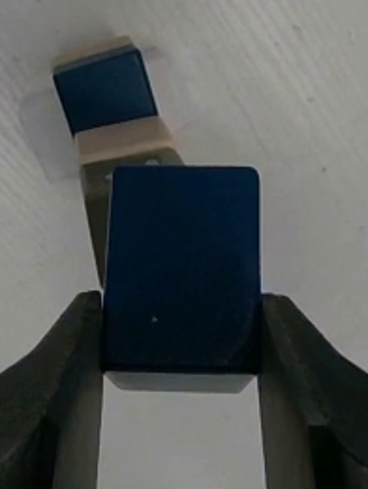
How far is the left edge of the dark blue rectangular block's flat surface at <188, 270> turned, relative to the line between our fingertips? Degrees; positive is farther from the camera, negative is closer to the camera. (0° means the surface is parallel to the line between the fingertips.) -2
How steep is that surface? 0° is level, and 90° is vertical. 41 degrees
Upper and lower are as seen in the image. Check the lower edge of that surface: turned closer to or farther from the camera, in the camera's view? Closer to the camera
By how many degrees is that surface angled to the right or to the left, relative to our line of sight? To the right by 2 degrees
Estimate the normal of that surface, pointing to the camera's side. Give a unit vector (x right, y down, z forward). x=0.03, y=-0.27, z=-0.96
